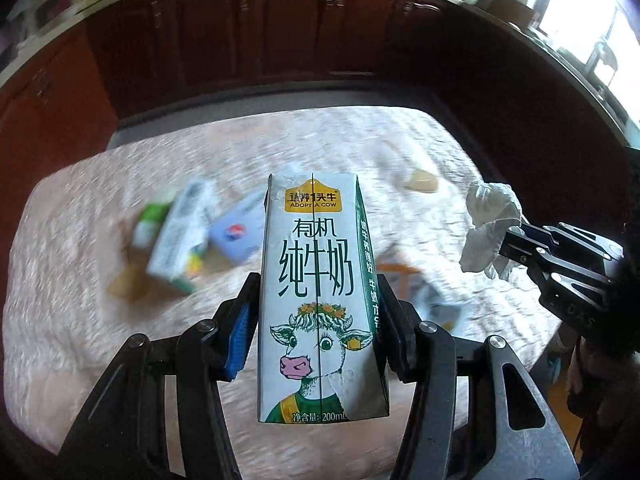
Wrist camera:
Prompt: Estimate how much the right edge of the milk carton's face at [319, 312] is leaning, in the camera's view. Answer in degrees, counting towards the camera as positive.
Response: -3

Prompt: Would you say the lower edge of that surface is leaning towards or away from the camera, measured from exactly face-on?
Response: towards

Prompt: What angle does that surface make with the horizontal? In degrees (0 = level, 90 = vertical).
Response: 3 degrees

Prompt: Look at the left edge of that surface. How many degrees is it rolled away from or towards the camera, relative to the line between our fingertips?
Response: 2 degrees towards

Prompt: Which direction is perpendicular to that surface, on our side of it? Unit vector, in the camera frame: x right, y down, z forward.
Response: x=0.06, y=-0.46, z=-0.89

